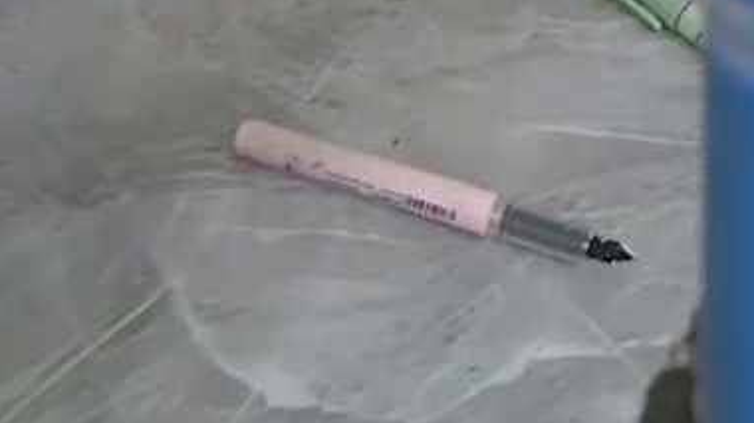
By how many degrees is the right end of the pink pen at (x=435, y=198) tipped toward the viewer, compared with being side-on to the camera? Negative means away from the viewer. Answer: 6
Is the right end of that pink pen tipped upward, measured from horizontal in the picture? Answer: Nope
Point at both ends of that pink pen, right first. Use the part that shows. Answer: (x=629, y=260) and (x=235, y=134)
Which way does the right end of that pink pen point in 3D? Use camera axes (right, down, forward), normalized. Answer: (0.94, 0.32, -0.14)
